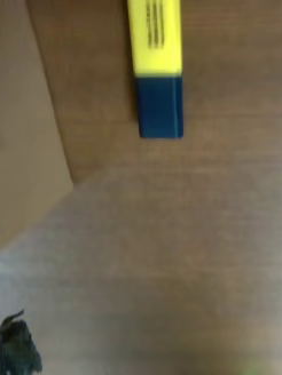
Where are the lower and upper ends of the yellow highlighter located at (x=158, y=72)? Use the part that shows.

(x=161, y=138) and (x=154, y=0)

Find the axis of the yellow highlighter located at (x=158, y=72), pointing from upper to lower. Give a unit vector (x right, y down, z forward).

x=0.07, y=0.94, z=0.35

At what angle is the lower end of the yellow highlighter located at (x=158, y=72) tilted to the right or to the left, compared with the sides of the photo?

3 degrees to the right

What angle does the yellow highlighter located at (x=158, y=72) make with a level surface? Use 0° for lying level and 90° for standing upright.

1 degree

